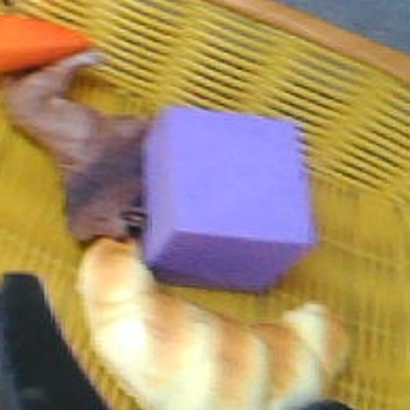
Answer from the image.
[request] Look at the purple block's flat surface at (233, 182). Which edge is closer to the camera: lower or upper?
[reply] Lower.
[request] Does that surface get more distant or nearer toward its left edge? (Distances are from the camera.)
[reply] Nearer.
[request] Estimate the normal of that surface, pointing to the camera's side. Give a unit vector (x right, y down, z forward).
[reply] (0.31, -0.43, -0.85)
